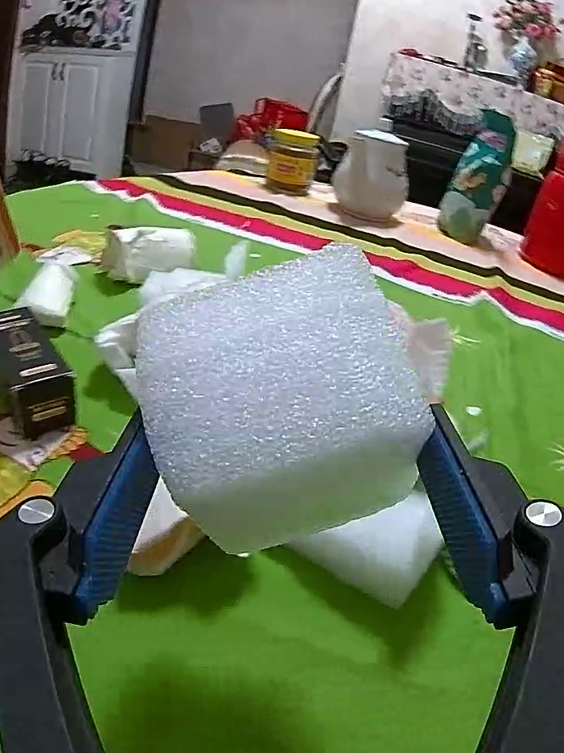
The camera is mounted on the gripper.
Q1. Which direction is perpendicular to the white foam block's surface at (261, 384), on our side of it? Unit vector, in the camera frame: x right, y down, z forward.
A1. x=-0.10, y=-0.43, z=-0.90

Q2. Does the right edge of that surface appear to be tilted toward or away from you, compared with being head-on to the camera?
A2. toward me

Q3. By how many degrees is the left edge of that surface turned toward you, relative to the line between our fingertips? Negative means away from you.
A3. -5

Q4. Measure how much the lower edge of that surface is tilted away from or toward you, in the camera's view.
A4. toward me by 25 deg

